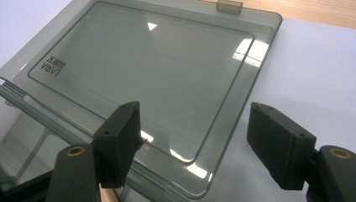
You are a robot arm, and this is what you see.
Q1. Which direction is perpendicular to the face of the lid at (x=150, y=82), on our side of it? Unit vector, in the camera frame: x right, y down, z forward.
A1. (-0.24, -0.34, -0.91)

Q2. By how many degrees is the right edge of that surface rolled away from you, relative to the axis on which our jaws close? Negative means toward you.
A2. -15

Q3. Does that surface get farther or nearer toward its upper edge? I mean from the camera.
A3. Farther.

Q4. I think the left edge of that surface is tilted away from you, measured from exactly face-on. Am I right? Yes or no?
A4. Yes.

